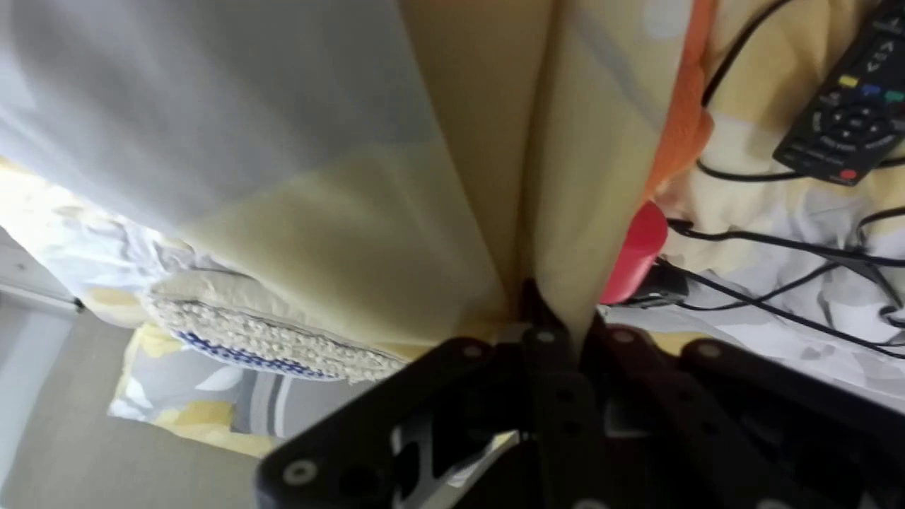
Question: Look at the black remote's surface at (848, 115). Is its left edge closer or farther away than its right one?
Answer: farther away

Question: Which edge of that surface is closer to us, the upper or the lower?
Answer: upper

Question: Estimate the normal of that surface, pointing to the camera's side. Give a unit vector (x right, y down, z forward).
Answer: x=-0.53, y=0.78, z=-0.33

